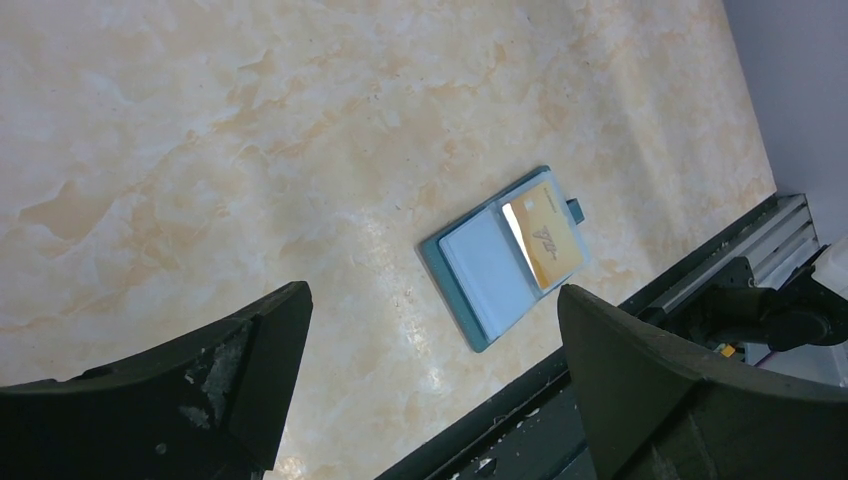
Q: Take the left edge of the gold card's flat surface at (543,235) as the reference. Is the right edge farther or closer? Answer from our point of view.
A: Farther.
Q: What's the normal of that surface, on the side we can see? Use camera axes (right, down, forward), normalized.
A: x=0.35, y=0.00, z=-0.94
